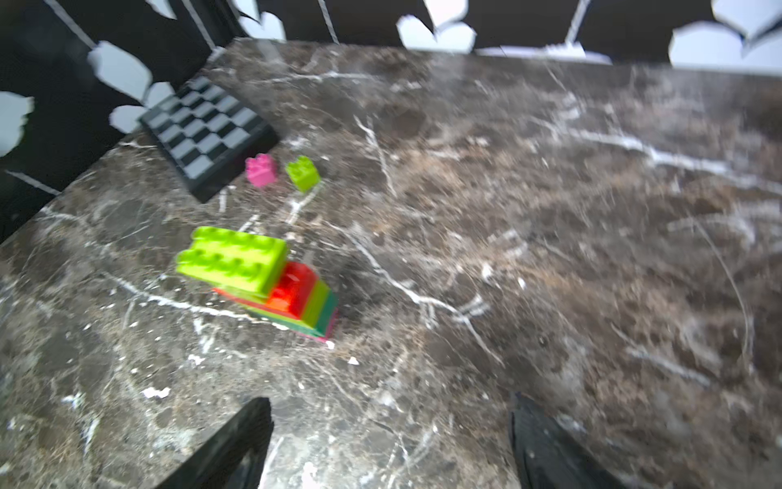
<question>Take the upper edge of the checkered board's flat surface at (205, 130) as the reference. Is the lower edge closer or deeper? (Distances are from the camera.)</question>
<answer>Closer</answer>
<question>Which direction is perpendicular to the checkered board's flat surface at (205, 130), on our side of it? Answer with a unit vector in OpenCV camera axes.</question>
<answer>[-0.19, -0.51, -0.84]</answer>
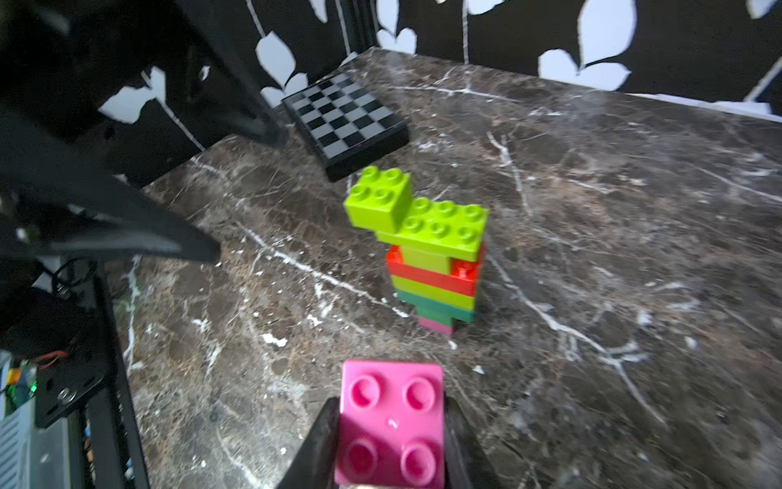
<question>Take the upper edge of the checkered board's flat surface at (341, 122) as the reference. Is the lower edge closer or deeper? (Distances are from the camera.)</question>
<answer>Closer</answer>
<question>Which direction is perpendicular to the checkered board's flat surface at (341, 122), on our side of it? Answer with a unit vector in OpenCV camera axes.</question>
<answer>[-0.18, -0.61, -0.77]</answer>
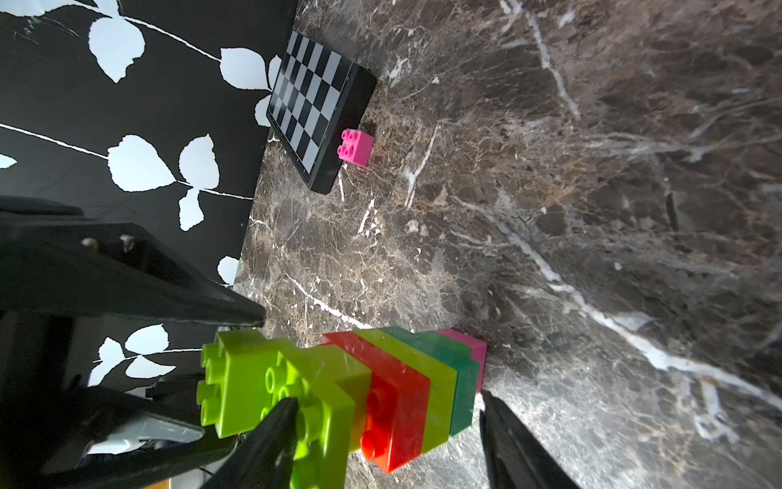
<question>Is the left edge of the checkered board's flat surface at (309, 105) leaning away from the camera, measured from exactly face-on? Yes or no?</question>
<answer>Yes</answer>
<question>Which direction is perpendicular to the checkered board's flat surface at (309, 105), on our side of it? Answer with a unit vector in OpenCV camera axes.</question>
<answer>[-0.72, -0.13, -0.68]</answer>
